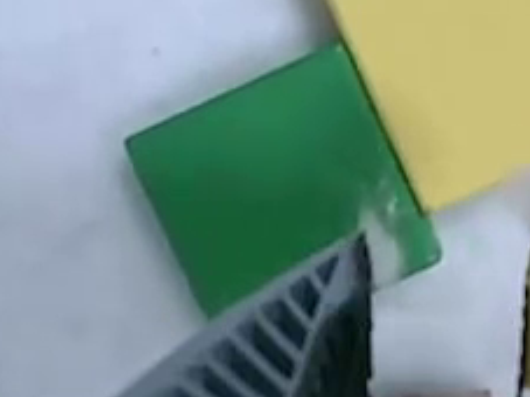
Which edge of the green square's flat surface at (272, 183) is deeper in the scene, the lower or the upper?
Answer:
lower
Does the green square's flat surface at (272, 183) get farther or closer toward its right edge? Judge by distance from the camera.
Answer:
closer
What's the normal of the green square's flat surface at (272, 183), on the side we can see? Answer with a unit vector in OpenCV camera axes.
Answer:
x=-0.16, y=0.17, z=-0.97
